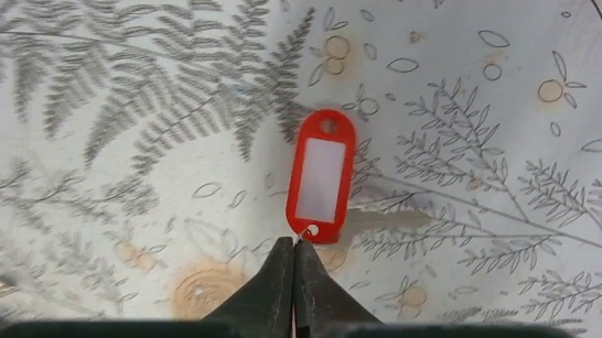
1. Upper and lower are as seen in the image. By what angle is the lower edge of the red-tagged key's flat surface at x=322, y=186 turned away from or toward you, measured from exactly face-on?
0 deg
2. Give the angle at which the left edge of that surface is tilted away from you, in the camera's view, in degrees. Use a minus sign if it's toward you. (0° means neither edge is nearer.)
-10
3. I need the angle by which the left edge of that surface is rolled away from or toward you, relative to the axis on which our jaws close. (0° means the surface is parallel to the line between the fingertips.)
8 deg toward me
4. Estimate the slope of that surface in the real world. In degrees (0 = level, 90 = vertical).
23 deg
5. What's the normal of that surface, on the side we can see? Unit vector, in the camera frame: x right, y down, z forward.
(0.13, -0.04, -0.99)
